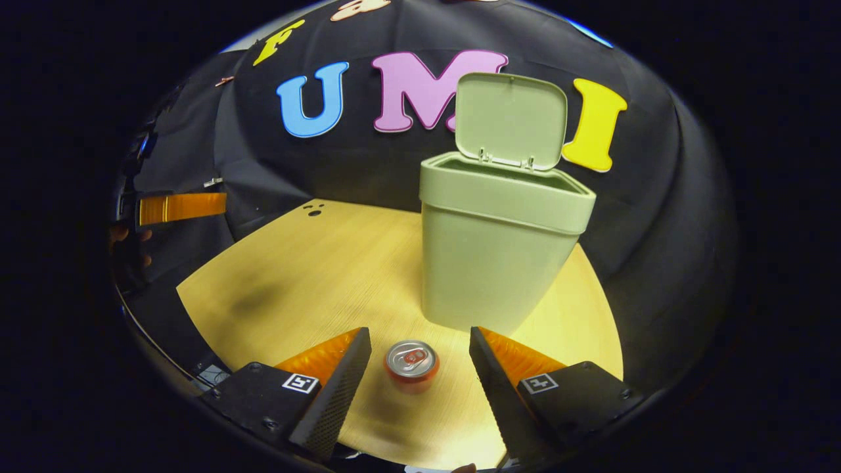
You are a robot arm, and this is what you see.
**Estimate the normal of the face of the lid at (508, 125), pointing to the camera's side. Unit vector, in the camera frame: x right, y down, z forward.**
[-0.40, 0.52, -0.76]

